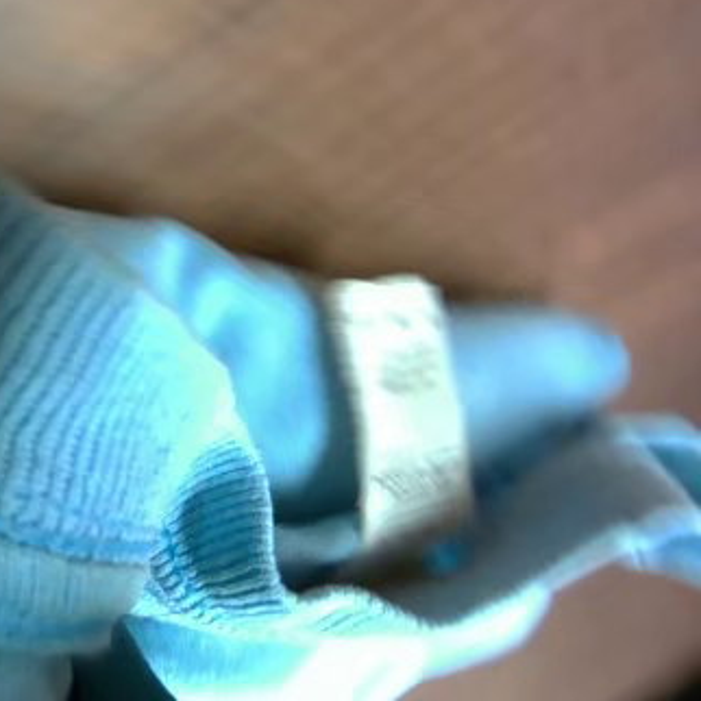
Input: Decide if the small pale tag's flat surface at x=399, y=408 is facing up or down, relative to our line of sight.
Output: down
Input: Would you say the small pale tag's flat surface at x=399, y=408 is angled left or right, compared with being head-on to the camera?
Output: right
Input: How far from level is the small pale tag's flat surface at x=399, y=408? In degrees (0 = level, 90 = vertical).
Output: 20 degrees
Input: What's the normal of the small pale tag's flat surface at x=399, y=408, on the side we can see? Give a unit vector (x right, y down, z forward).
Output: [0.73, 0.20, -0.65]
